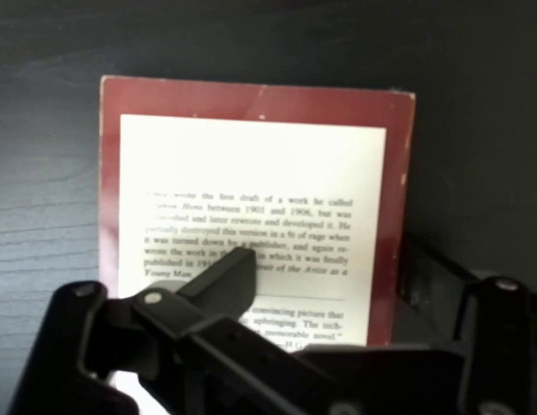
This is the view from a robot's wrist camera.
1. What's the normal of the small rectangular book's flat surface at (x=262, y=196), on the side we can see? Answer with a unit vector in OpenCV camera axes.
[0.06, 0.13, -0.99]
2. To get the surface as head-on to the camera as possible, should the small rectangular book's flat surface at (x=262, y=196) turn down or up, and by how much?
turn it up by 6 deg
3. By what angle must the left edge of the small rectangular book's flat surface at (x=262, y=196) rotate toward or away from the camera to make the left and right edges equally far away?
turn it away from the camera by 3 deg
